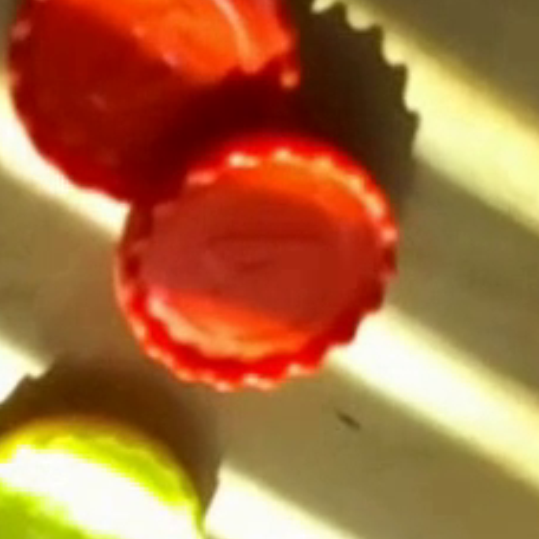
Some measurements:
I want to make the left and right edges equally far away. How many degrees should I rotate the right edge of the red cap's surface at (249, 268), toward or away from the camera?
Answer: Turn it toward the camera by 16°.
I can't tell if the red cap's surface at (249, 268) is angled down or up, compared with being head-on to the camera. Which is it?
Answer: Down.
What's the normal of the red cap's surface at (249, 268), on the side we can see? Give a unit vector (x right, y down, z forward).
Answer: x=0.25, y=0.43, z=-0.87
